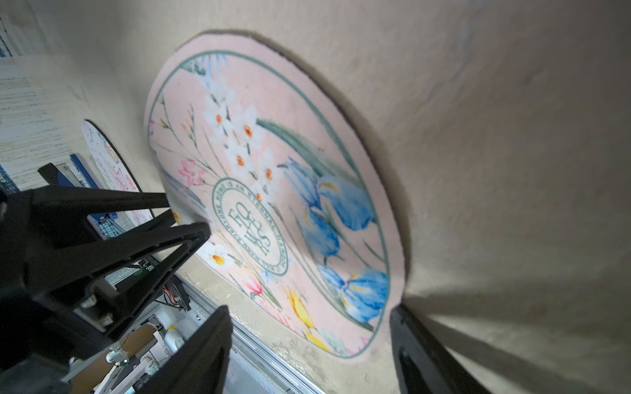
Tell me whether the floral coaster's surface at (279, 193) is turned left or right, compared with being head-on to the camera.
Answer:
Left.
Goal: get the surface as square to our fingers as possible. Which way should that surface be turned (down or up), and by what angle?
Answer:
Turn it up by 8 degrees.
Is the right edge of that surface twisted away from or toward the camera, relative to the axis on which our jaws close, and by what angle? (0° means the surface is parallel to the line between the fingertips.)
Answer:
Toward the camera by 33 degrees.
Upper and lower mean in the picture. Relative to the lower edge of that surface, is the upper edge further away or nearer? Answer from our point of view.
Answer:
Nearer.
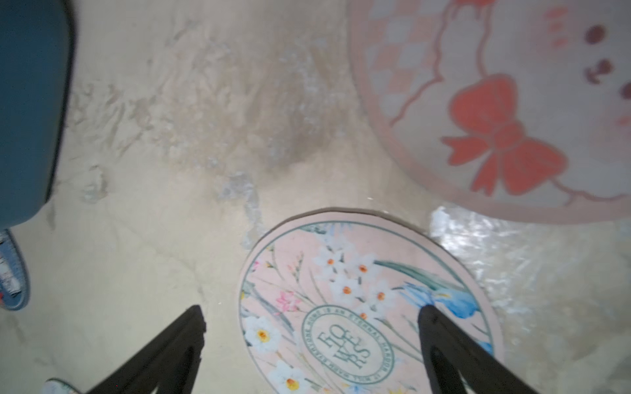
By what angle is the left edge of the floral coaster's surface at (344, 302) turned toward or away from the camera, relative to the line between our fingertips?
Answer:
Away from the camera by 17 degrees.
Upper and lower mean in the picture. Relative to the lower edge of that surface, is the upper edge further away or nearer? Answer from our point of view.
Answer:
Nearer.
